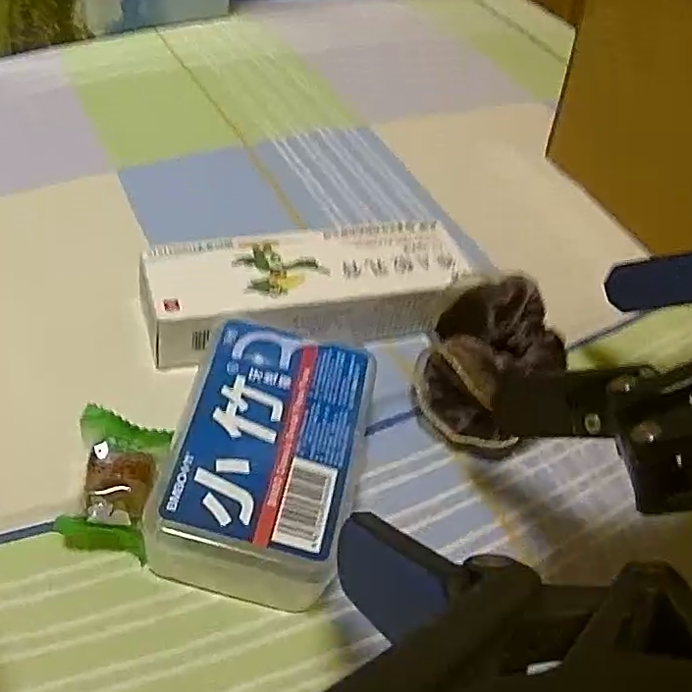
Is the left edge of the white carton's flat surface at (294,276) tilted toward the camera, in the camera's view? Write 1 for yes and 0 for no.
1

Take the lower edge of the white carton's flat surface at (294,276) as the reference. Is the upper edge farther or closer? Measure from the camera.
Farther

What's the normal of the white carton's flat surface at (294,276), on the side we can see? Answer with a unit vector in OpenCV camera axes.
[0.19, -0.66, -0.73]

